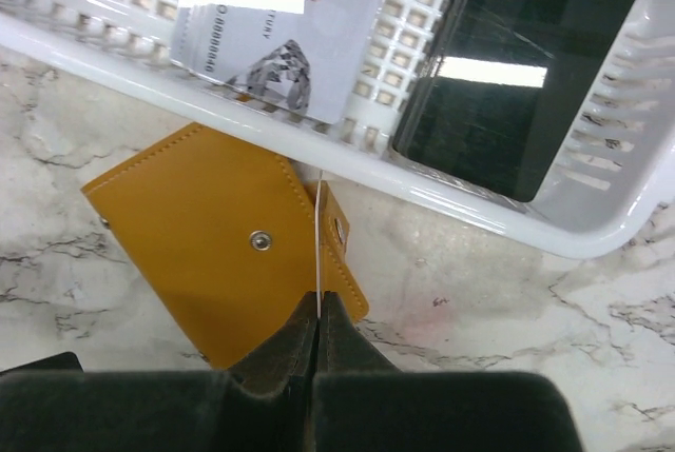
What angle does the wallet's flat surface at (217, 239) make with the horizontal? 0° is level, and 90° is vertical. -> 1 degree
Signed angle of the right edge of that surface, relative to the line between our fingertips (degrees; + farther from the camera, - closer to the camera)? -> -2
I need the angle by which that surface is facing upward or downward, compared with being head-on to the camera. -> 19 degrees downward
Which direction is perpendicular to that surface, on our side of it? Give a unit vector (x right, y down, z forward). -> x=-0.03, y=0.28, z=-0.96
